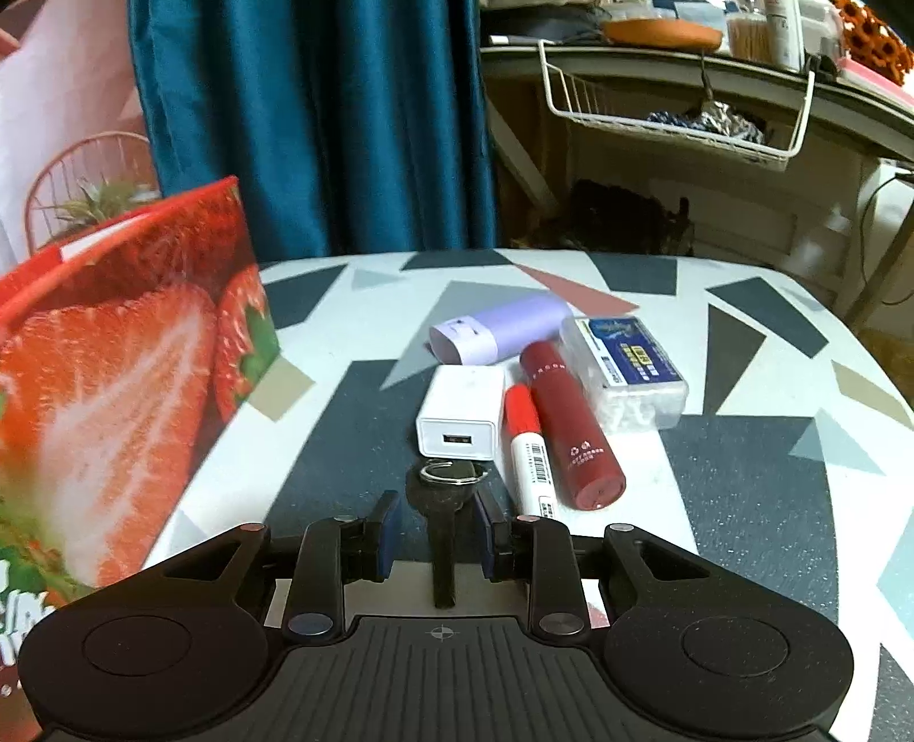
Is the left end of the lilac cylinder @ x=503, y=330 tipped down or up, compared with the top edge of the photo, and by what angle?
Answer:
down by 20 deg
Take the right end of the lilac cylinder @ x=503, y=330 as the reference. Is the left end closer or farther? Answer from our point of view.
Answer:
closer
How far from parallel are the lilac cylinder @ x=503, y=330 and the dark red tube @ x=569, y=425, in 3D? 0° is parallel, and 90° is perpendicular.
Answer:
64 deg
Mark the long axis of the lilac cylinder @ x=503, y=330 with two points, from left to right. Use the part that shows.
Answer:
x=433, y=356 and x=573, y=305
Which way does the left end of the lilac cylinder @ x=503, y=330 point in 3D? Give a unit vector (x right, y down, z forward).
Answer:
(-0.85, 0.34, -0.39)
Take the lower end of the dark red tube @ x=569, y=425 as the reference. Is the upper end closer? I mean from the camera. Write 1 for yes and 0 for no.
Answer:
0
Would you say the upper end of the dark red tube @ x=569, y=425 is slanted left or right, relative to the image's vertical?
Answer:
left
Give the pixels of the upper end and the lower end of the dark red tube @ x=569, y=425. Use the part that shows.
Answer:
x=535, y=342 and x=599, y=509
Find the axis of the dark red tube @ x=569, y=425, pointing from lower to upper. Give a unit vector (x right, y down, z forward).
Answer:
(-0.09, -0.59, 0.80)
